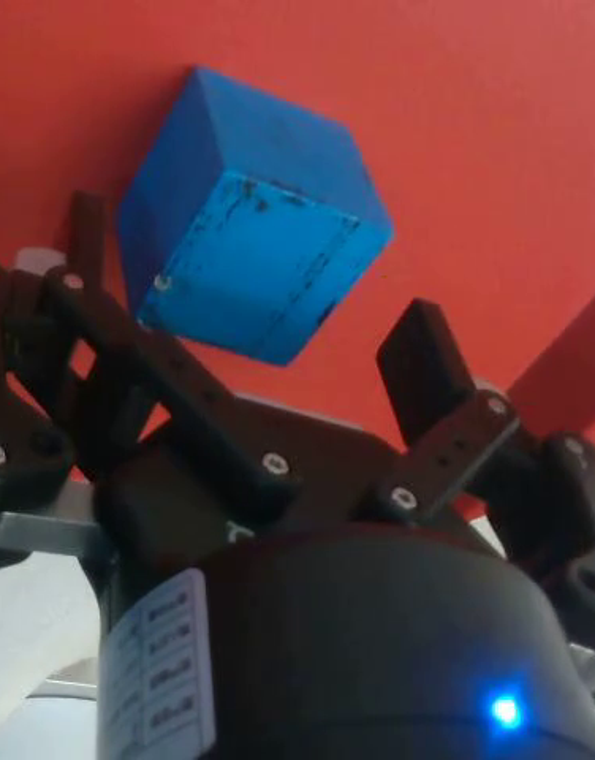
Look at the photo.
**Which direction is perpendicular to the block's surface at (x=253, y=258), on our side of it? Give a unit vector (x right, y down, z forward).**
x=0.13, y=0.72, z=-0.68

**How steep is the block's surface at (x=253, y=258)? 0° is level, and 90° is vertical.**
4 degrees.

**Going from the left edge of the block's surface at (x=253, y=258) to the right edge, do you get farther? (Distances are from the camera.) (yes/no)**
Yes.

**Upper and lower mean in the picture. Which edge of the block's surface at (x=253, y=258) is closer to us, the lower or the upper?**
The upper edge.

